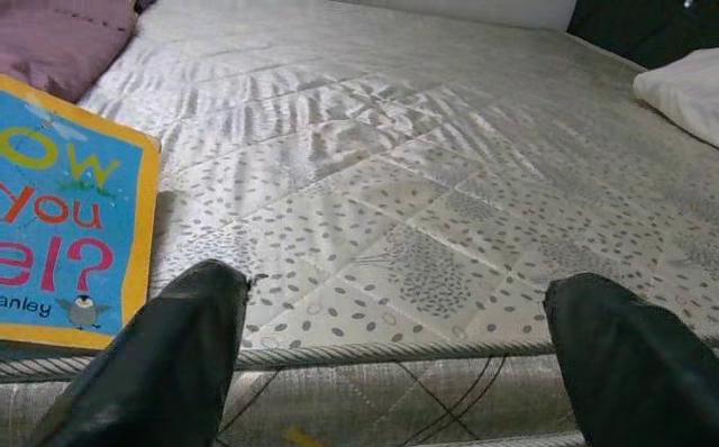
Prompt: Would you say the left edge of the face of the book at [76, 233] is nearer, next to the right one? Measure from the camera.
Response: yes

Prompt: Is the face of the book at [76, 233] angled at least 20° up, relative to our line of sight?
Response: yes

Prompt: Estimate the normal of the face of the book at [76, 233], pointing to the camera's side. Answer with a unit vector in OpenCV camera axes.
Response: [0.63, -0.58, -0.52]

